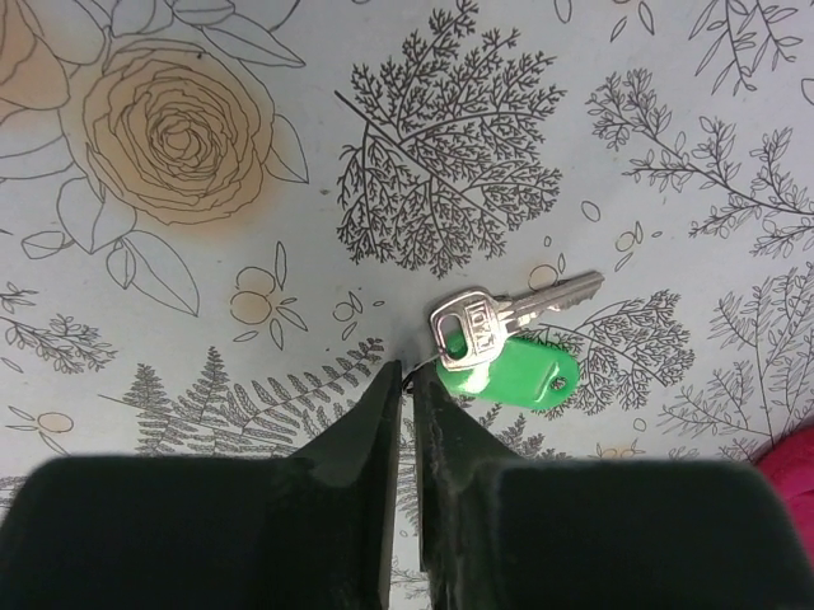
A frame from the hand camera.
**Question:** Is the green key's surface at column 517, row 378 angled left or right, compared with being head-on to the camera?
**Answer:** right

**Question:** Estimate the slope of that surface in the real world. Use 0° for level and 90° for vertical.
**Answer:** 6°

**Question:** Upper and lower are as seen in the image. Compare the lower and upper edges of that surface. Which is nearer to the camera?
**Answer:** the upper edge

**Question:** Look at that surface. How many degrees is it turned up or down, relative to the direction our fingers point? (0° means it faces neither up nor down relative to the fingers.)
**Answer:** up by 22°

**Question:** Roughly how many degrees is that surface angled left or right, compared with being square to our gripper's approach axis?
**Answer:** right by 12°

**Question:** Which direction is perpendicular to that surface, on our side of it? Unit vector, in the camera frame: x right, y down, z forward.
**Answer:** x=0.18, y=0.45, z=-0.87

